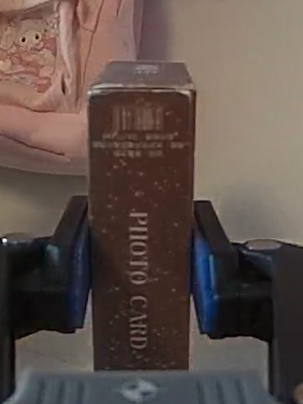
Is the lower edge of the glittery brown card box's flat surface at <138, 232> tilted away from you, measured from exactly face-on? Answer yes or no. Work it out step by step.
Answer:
Normal (right, down, forward): [0.01, 0.32, -0.95]
Result: Yes.
